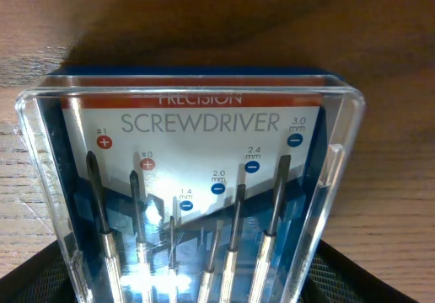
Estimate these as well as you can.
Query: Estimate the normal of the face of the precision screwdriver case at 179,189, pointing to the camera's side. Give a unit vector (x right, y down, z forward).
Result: (0.15, 0.45, -0.88)
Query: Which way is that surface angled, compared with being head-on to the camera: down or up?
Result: down
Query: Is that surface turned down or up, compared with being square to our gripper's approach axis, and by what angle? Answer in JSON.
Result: {"direction": "down", "degrees": 2}
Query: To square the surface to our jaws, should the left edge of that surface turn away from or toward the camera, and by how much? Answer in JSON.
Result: {"turn": "away", "degrees": 3}
